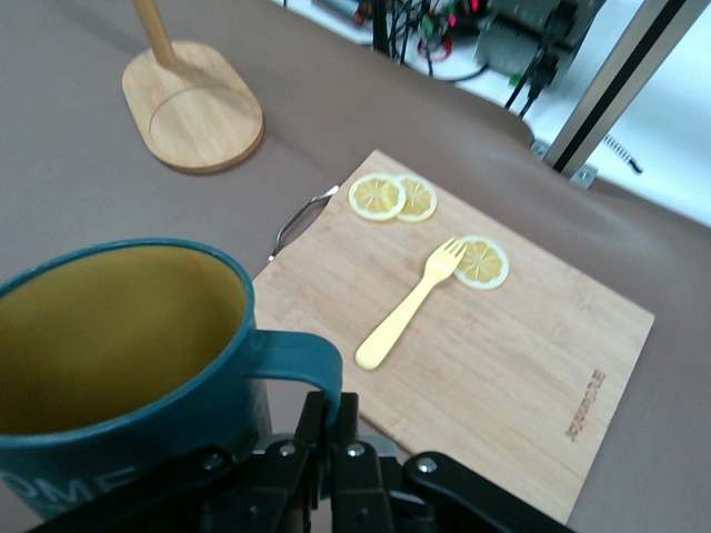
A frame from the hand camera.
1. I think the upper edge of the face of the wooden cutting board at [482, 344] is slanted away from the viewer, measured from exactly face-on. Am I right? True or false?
true
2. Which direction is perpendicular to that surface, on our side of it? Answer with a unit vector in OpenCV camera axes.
(0.04, -0.44, -0.90)
